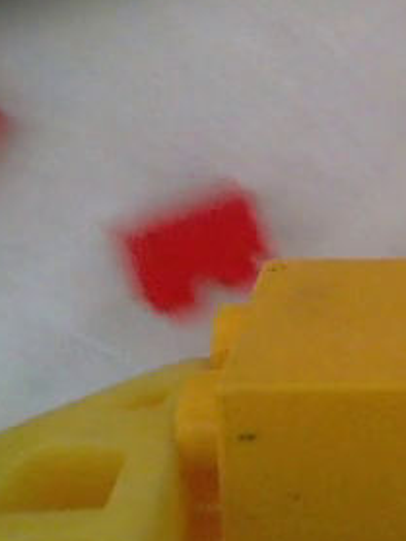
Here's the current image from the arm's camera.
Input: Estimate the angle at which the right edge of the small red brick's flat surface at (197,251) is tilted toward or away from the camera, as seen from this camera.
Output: Toward by 1 degree.
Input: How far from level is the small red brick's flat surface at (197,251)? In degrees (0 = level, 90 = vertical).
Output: 3 degrees.
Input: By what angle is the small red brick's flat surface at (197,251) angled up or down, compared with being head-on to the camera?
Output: Down by 5 degrees.
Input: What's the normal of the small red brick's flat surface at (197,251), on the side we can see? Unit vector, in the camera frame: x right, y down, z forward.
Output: [0.00, 0.11, -0.99]
